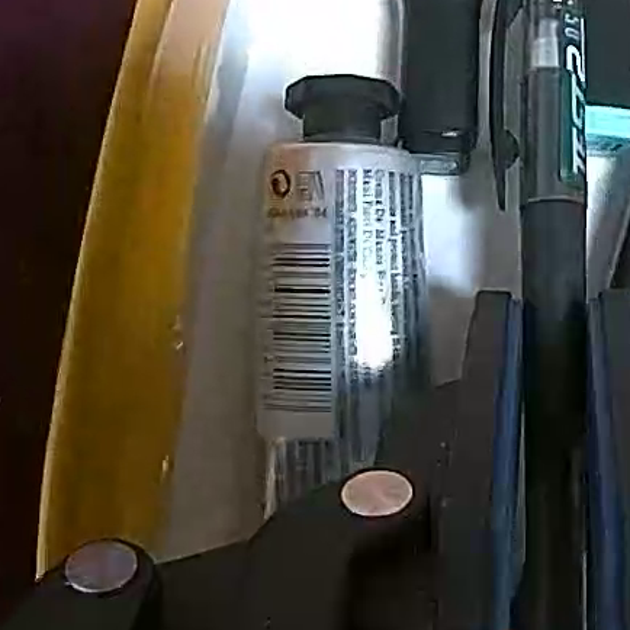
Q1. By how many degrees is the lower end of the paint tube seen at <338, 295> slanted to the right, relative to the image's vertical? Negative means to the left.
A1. -5

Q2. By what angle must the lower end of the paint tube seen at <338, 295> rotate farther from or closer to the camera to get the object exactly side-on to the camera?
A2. turn it 4° farther from the camera

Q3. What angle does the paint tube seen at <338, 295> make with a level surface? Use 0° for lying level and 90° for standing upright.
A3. 5°

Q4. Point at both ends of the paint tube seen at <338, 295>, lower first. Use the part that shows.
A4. <322, 515> and <362, 75>

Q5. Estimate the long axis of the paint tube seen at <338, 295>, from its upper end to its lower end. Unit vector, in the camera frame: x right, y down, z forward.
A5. x=-0.10, y=0.99, z=-0.05

